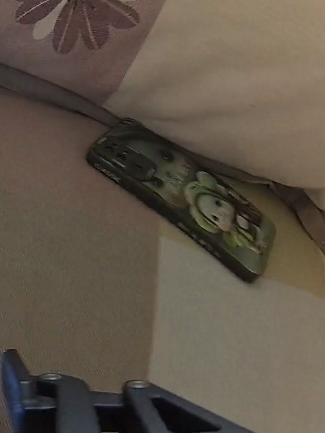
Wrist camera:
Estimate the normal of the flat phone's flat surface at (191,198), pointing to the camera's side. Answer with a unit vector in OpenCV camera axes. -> [0.42, -0.64, -0.64]
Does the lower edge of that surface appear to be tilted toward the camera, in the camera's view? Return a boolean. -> true
